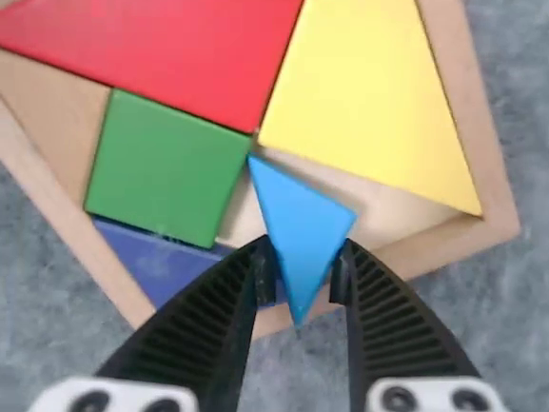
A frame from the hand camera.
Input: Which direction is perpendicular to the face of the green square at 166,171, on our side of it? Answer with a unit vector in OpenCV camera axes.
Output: x=-0.01, y=0.43, z=-0.90
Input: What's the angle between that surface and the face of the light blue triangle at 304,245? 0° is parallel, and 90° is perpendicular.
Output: 14°
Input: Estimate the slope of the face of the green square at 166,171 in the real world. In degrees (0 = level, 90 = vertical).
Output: 0°
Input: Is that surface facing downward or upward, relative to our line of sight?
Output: down
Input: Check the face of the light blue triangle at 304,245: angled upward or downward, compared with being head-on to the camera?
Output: down
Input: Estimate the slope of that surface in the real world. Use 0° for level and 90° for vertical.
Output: 13°
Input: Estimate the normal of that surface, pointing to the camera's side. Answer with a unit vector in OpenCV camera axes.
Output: x=-0.09, y=0.21, z=-0.97
